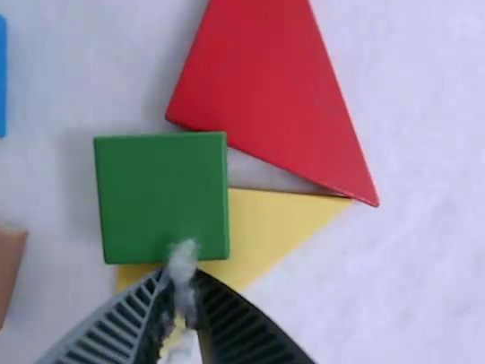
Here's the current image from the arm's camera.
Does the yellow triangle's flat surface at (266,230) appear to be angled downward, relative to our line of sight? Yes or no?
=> yes
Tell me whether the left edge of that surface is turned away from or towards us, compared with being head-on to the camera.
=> towards us
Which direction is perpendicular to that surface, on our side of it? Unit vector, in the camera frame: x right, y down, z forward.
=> [0.11, 0.16, -0.98]
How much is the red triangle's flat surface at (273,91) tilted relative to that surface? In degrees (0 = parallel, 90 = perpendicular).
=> 3 degrees
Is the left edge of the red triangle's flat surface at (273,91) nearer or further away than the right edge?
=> nearer
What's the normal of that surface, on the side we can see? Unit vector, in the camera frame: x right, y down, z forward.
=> [0.11, 0.11, -0.99]
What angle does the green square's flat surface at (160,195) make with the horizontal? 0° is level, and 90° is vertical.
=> 2 degrees
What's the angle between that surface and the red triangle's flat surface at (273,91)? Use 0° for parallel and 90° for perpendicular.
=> 0 degrees
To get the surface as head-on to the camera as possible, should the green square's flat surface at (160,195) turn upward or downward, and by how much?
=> turn it upward by 8 degrees
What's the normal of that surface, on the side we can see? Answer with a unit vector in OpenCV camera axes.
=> [0.12, 0.11, -0.99]
